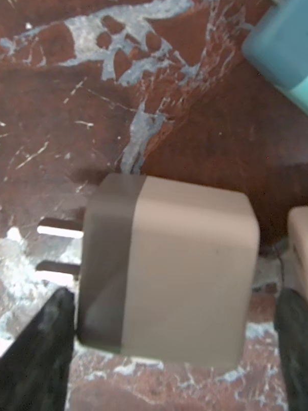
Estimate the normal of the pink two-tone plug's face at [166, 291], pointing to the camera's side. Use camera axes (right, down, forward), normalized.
[-0.09, 0.35, -0.93]

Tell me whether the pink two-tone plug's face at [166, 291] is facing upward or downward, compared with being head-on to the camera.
downward

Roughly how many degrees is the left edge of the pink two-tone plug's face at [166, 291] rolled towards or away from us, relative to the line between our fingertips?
away from us by 3 degrees

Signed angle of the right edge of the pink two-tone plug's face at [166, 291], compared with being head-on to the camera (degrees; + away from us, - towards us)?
-4

